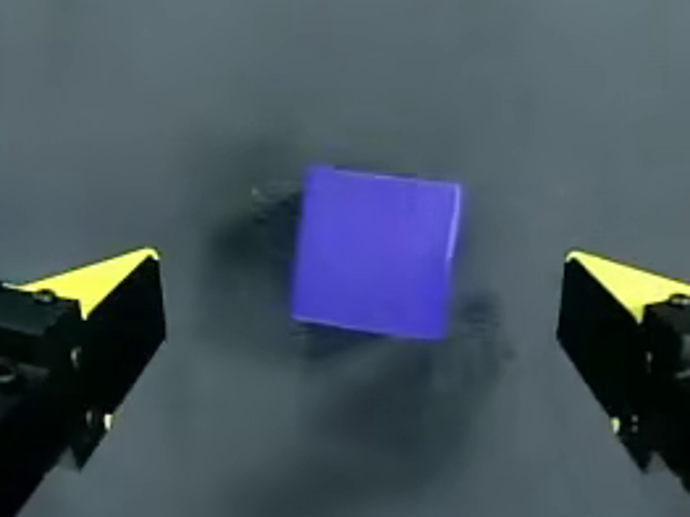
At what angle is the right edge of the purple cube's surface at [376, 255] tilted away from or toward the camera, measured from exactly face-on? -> toward the camera by 3 deg
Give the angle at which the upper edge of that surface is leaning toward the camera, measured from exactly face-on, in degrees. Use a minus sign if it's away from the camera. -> 4
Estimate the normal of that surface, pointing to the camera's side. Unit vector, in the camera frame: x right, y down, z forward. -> [-0.11, 0.07, -0.99]
